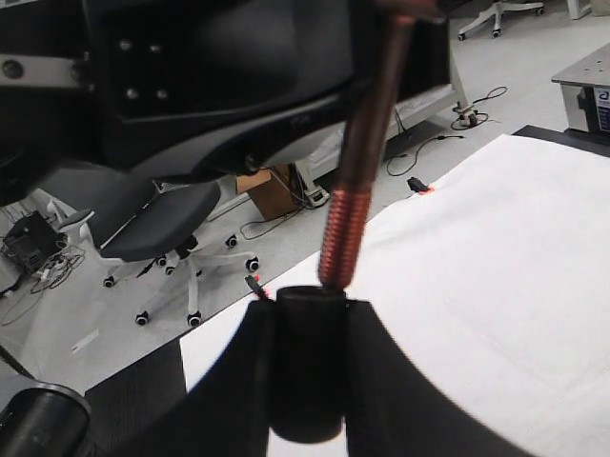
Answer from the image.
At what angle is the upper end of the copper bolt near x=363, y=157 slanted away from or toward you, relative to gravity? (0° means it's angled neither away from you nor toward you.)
0 deg
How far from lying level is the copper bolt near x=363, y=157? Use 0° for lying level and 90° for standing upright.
54 deg
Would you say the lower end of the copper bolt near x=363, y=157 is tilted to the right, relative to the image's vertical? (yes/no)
No
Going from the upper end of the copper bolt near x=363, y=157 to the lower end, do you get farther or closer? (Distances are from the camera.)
Farther
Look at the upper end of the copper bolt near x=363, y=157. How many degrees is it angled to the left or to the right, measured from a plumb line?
36 deg to the right
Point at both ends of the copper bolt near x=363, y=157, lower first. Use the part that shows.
x=329, y=288 and x=400, y=14
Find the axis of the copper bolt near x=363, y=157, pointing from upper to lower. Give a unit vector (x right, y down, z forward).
(-0.19, 0.87, 0.46)
